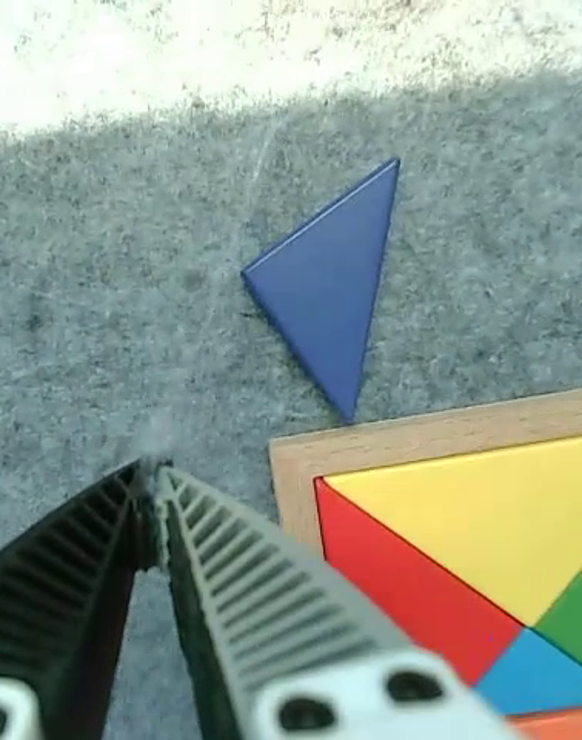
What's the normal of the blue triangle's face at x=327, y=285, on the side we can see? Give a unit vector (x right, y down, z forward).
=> [0.08, 0.13, -0.99]
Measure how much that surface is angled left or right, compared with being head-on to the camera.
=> Right by 8 degrees.
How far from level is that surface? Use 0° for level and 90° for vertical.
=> 2 degrees.
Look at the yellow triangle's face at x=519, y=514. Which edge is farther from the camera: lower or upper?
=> The lower edge.
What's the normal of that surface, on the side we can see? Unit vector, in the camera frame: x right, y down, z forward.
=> [0.06, 0.12, -0.99]
